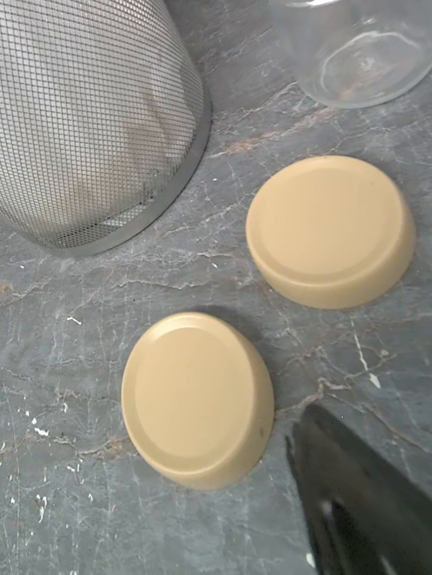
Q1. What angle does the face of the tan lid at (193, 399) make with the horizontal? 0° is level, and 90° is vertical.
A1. 1°.

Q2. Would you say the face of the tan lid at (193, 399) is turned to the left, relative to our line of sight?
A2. Yes.

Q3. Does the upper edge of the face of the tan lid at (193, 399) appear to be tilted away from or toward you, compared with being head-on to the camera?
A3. Away from me.

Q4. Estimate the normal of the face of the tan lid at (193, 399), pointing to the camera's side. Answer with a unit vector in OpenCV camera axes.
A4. (-0.39, -0.38, -0.84)

